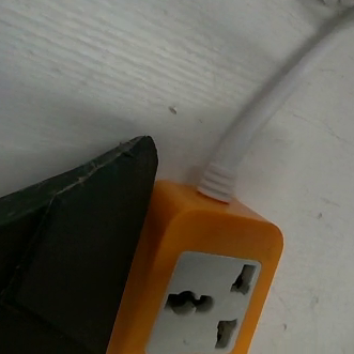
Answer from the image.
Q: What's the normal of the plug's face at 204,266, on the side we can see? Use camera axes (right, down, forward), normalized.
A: [0.40, 0.27, -0.87]
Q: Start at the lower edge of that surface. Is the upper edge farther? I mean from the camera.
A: No
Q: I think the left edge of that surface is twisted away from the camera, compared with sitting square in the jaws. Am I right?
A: No
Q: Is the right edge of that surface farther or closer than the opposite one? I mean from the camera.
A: Farther
